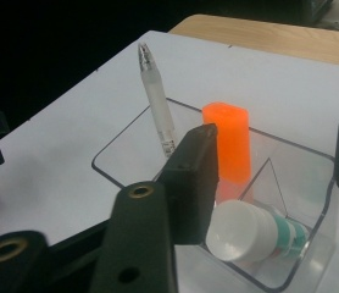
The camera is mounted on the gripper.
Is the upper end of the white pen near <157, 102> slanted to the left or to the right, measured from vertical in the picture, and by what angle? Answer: left by 15 deg
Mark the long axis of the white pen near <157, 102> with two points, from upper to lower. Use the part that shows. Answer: <142, 43> and <172, 155>
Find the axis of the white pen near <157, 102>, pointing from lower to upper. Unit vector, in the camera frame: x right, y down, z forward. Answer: x=-0.25, y=-0.93, z=-0.26
